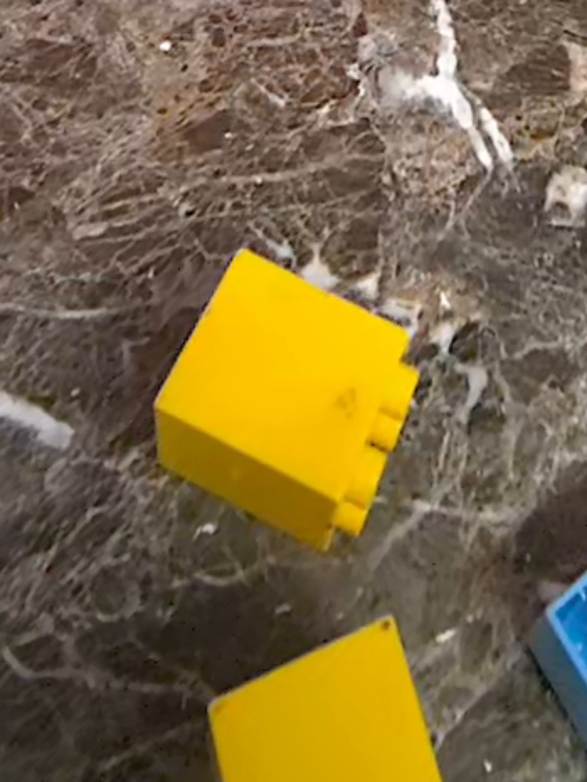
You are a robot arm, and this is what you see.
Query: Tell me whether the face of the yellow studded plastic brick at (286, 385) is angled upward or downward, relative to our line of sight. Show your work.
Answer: Normal (right, down, forward): (0.03, -0.33, -0.94)
Result: up
